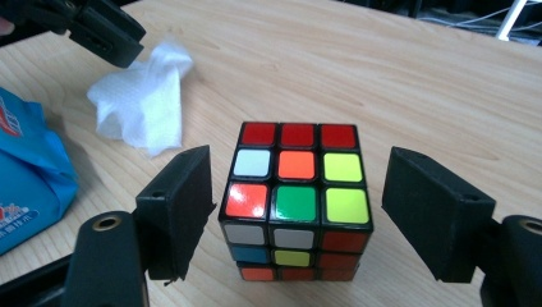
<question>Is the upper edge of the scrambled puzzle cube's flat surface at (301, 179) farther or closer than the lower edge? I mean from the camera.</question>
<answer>Farther.</answer>
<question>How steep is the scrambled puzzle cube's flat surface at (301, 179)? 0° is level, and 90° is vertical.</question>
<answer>3°.</answer>
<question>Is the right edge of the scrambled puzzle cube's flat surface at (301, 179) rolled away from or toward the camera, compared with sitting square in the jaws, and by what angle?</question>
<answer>4° toward.</answer>
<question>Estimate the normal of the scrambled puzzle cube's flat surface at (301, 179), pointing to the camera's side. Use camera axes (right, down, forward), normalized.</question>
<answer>x=-0.05, y=-0.65, z=-0.76</answer>
